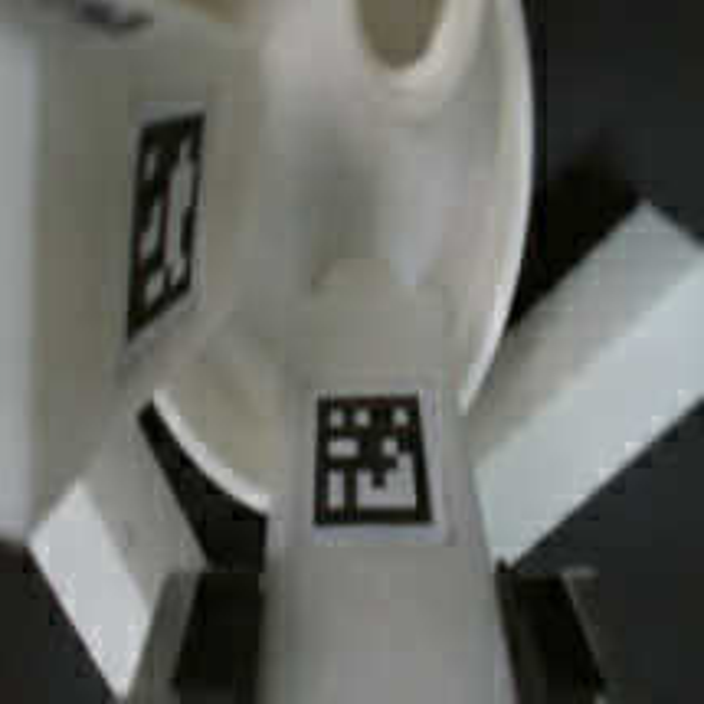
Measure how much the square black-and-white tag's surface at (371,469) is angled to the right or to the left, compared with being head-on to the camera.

Left by 1°

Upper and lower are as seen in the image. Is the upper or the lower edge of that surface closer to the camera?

Lower

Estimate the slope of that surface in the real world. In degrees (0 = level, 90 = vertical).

75°

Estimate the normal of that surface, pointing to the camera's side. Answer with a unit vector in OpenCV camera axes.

[-0.03, -0.79, -0.61]

